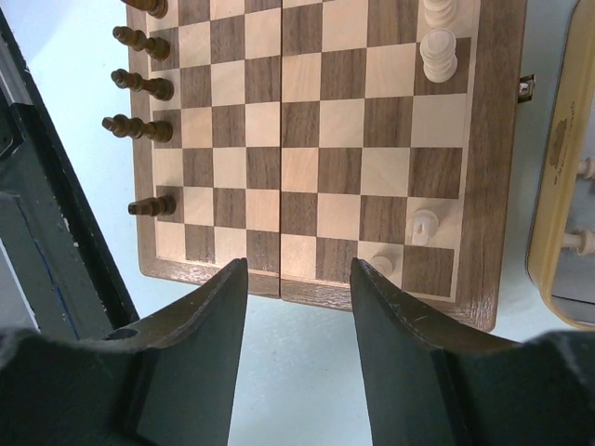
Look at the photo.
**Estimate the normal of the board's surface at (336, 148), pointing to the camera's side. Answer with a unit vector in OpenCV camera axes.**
[-0.40, 0.13, -0.91]

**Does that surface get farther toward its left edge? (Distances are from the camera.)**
Yes.

